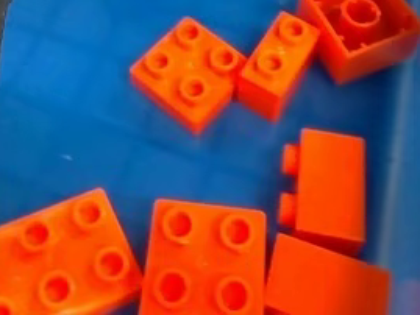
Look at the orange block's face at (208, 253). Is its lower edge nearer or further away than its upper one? nearer
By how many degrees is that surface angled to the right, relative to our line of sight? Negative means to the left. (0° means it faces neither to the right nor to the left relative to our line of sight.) 0
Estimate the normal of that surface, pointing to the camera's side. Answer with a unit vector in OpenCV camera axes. (0.01, -0.42, -0.91)
